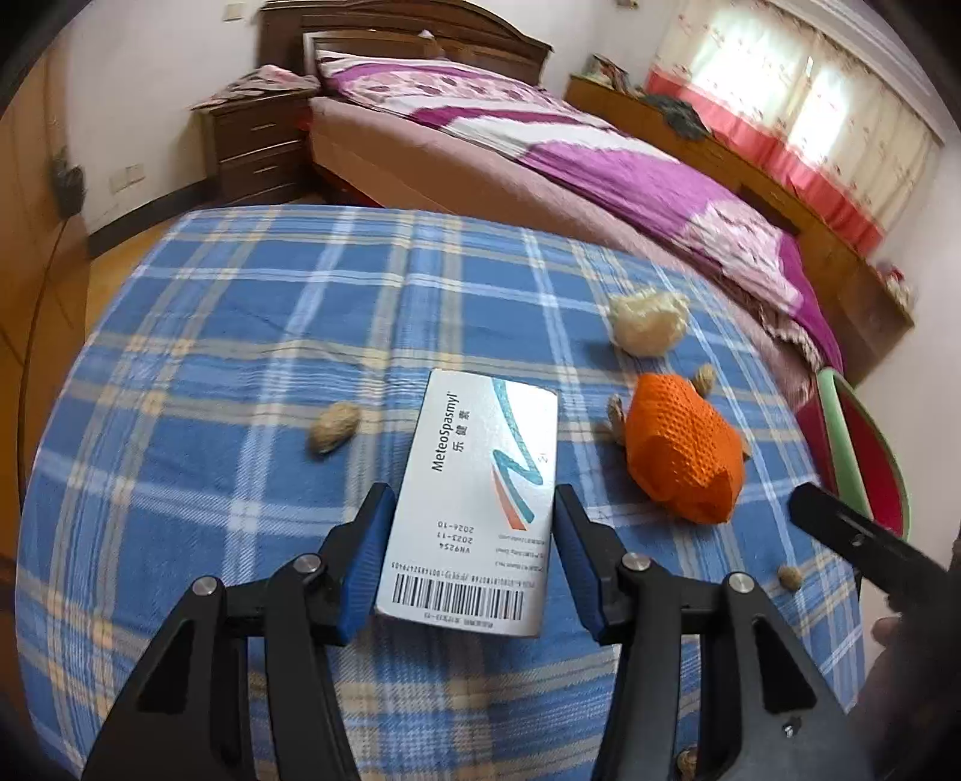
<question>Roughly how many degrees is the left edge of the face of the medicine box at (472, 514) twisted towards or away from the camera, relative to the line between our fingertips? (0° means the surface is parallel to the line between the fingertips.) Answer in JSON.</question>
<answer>{"direction": "towards", "degrees": 6}</answer>
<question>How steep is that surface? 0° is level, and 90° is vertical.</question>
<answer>7 deg</answer>
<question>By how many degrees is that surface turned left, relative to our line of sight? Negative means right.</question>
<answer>-7</answer>
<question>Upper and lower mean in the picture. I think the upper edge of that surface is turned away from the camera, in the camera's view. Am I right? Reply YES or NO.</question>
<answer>YES</answer>
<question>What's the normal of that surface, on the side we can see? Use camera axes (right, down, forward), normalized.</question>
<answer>(0.13, -0.57, -0.81)</answer>
